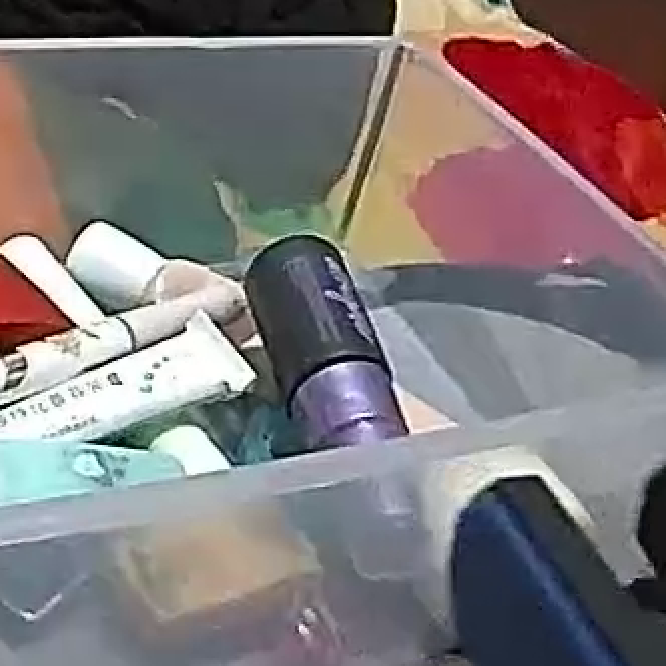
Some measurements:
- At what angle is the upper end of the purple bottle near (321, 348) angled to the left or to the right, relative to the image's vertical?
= To the left by 20 degrees
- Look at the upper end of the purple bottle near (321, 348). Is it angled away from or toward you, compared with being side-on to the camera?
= Away from me
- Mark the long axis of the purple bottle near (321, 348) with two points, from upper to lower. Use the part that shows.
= (280, 240) and (360, 455)
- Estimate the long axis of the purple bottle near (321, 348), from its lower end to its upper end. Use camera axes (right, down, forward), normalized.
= (-0.30, -0.75, 0.59)
